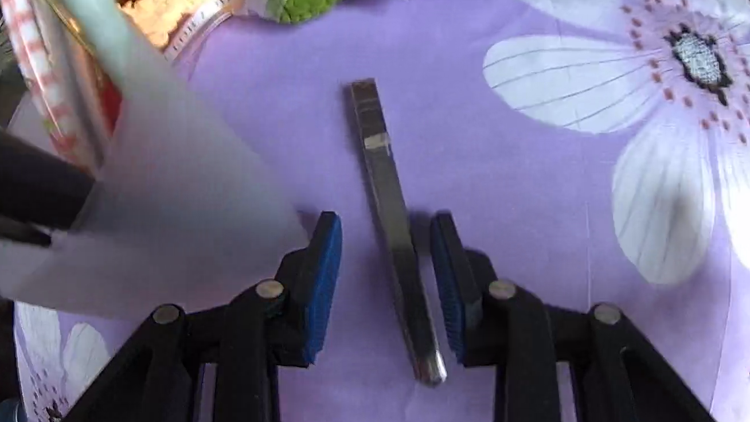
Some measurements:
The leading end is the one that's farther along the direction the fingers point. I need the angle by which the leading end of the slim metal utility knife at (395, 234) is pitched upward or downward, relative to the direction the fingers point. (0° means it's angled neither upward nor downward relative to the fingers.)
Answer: 50° up.
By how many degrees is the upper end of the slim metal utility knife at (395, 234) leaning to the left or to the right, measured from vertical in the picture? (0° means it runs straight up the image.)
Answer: 13° left.
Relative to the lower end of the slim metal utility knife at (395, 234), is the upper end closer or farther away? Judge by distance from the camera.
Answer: Farther away.
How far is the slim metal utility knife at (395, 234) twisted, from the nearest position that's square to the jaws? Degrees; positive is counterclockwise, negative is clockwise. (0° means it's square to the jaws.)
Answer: 16
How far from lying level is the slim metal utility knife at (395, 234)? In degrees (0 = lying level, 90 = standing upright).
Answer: 1°.
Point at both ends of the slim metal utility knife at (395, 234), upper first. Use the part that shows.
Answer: (360, 80) and (431, 386)
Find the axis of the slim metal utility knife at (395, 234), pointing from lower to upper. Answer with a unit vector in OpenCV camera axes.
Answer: [-0.20, -0.96, 0.21]
